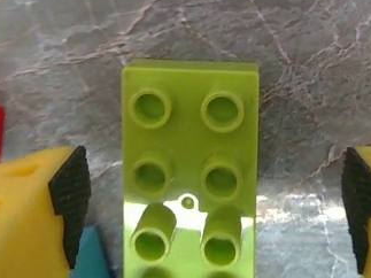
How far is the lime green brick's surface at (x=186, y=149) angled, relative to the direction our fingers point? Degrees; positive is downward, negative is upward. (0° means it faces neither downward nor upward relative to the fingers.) -22
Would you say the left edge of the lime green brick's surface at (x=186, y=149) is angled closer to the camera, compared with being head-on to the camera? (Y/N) N
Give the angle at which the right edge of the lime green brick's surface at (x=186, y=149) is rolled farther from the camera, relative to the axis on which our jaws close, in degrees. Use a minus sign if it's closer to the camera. -4
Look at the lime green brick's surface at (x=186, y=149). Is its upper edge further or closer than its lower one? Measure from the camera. Closer.
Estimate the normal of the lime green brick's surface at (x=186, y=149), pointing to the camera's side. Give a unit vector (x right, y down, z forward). x=-0.14, y=0.36, z=-0.92
